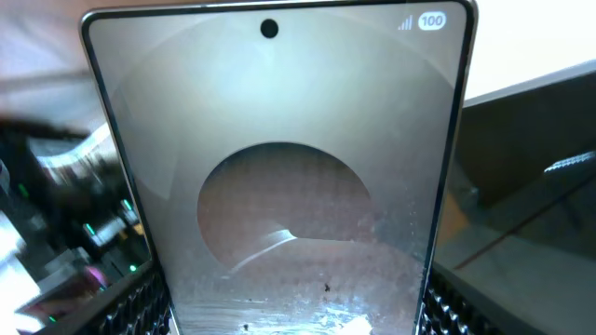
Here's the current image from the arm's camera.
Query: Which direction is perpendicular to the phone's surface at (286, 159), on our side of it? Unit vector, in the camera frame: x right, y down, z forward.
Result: (-0.05, 0.37, -0.93)
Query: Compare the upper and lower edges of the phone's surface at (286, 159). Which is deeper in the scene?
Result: the lower edge
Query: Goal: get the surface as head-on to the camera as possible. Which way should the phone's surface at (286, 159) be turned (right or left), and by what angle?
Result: turn it 5° right
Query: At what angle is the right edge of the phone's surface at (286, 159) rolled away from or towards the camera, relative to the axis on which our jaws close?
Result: 2° towards the camera
